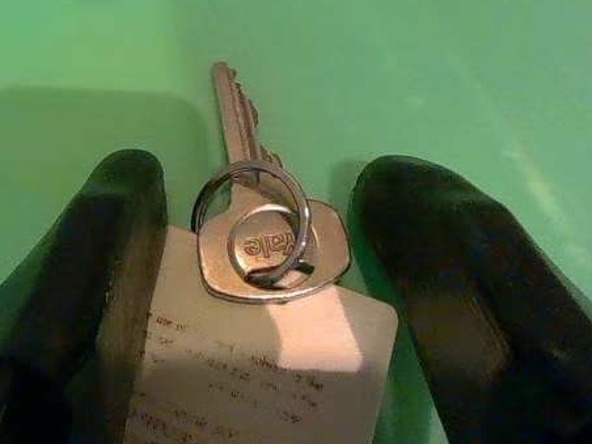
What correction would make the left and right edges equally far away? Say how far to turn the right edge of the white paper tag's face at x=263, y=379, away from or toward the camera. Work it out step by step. Normal (right, down, forward): (0.13, -0.25, -0.96)
Result: turn it 4 deg toward the camera
